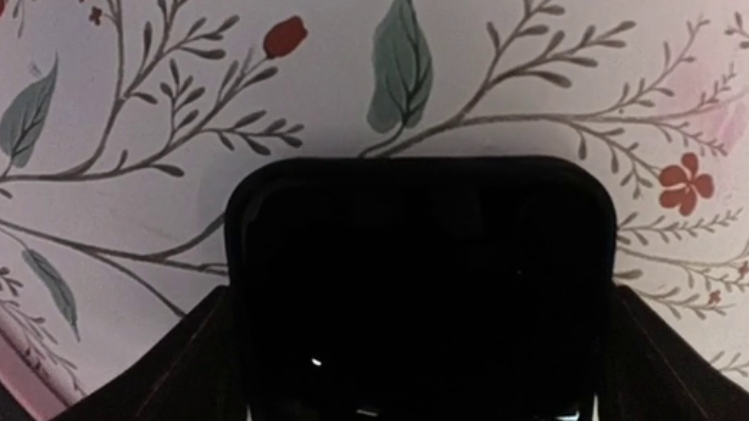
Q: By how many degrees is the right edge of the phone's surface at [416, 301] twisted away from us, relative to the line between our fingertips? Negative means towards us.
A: 2
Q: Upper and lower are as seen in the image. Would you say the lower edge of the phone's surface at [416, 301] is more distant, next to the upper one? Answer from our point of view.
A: yes
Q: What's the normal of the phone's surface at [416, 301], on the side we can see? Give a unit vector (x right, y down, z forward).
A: [-0.06, 0.26, -0.96]
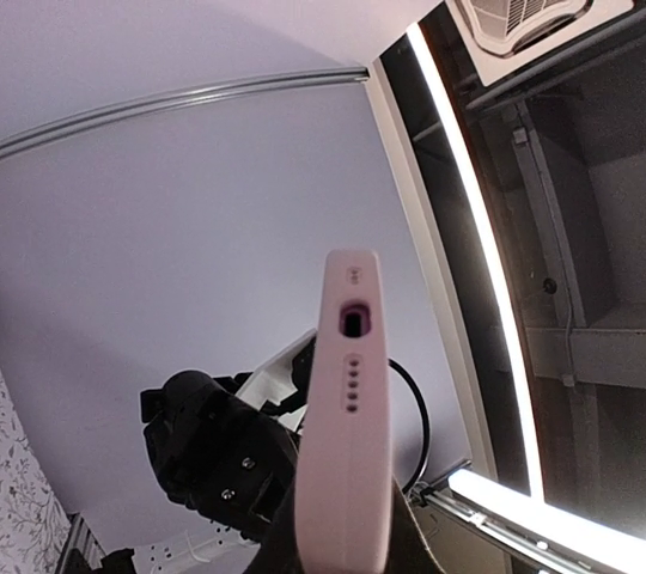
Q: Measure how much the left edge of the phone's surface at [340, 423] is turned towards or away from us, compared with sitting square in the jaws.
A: away from us by 1°
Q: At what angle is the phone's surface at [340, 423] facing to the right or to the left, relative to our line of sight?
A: to the left by 2°
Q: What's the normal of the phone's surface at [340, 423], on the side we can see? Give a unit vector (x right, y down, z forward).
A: [-0.06, -0.73, -0.68]
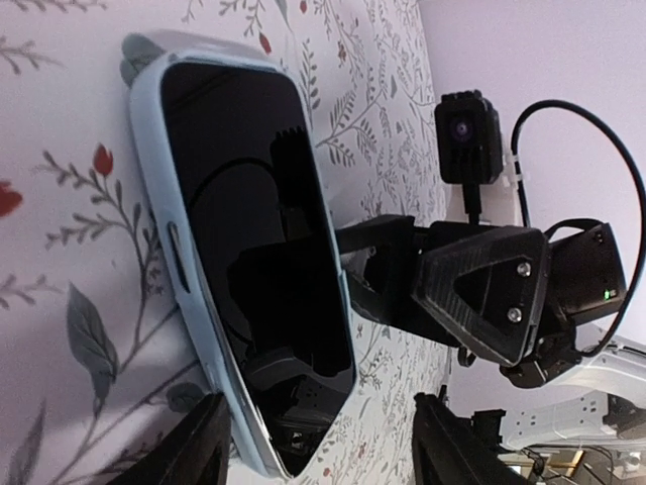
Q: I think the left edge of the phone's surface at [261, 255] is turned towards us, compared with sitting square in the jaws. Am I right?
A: yes
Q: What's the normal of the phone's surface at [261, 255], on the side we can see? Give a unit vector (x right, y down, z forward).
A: [0.87, -0.04, -0.49]
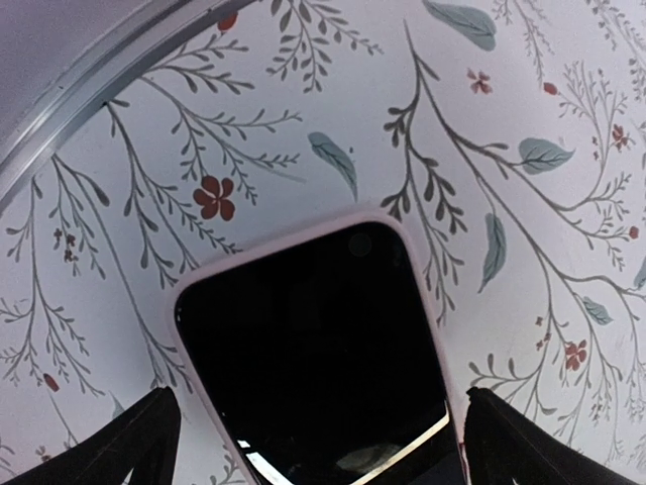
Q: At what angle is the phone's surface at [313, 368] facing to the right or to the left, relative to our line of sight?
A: to the right by 7°
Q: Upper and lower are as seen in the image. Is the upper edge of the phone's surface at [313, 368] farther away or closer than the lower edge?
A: closer
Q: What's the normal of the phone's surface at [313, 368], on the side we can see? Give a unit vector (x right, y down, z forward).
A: [0.13, 0.11, -0.99]
